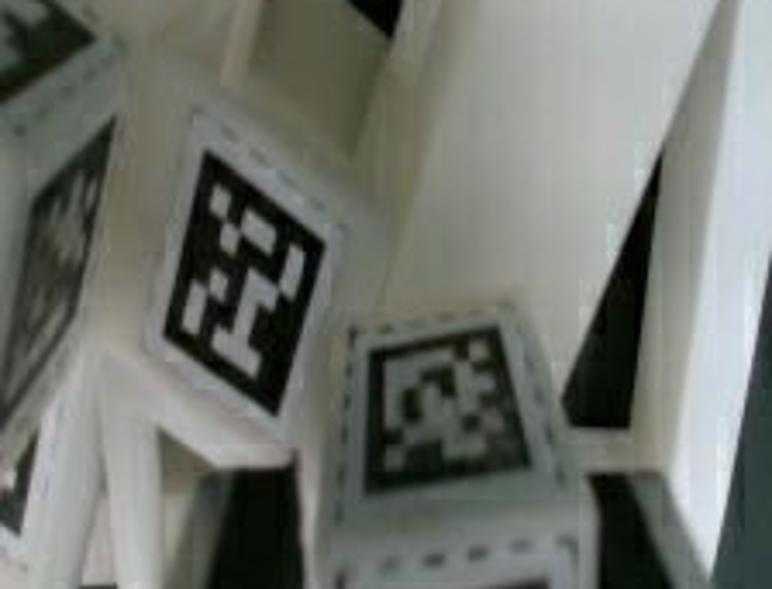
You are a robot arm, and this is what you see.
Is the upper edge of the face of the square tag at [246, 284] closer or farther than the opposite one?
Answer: Closer
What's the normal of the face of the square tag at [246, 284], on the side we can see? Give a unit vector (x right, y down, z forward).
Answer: (-0.02, 0.40, -0.92)
